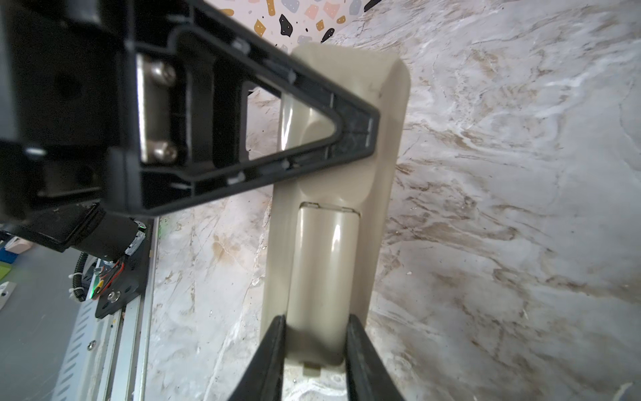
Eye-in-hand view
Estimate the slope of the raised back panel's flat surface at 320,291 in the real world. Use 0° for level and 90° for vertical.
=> 40 deg.
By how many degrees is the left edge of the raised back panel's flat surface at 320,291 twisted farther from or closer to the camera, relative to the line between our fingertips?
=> 5 deg farther.
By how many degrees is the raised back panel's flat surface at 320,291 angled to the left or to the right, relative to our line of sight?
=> 3 deg left.
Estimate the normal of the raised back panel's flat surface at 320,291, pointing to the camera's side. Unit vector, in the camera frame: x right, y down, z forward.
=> [-0.05, -0.01, -1.00]
